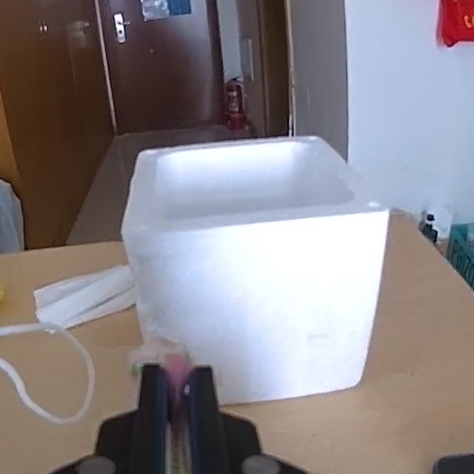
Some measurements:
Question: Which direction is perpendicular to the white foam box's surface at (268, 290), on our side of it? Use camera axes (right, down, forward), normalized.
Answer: [0.12, 0.46, -0.88]

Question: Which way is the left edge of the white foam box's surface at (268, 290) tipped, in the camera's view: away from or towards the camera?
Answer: towards the camera

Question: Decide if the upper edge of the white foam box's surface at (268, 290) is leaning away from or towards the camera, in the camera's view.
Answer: towards the camera

